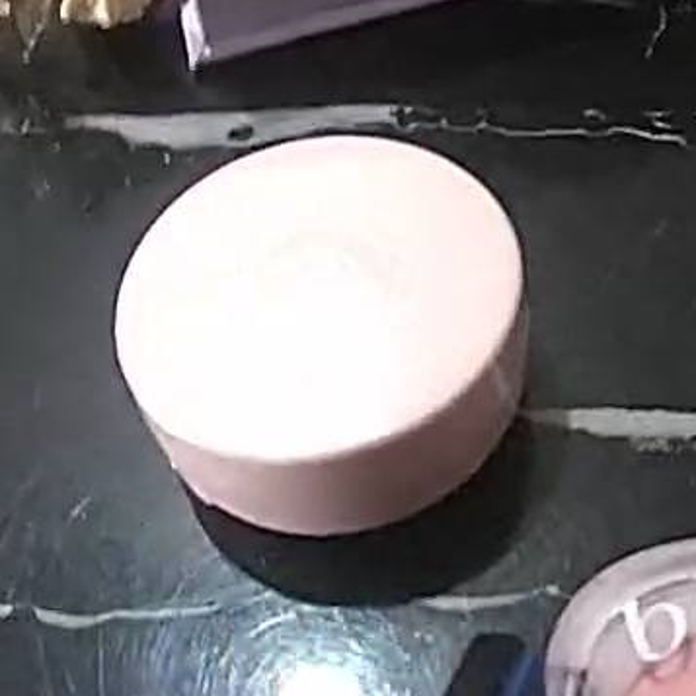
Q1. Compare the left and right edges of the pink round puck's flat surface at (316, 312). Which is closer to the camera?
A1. right

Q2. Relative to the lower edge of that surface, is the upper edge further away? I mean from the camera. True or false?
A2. true

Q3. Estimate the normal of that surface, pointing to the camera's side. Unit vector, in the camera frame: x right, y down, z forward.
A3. (-0.14, -0.60, -0.78)

